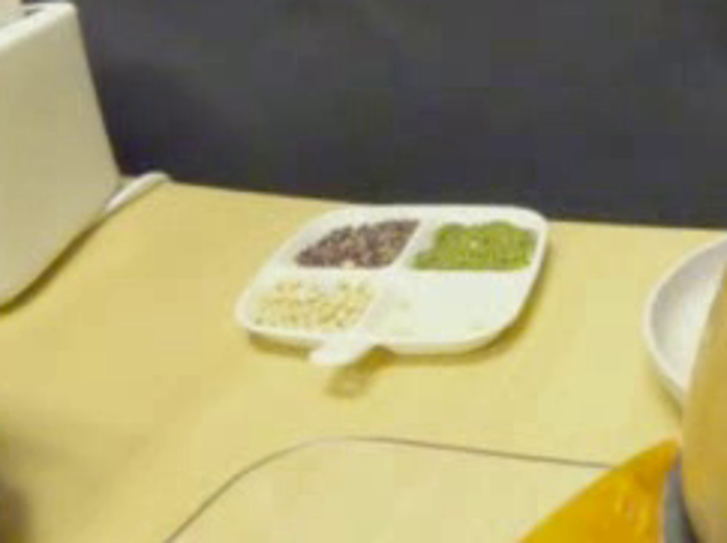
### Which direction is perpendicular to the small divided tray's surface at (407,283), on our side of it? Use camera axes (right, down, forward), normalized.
[-0.18, -0.87, -0.47]

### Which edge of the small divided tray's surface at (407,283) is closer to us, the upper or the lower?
The lower edge.

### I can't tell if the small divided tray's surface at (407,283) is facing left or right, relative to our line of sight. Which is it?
Left.

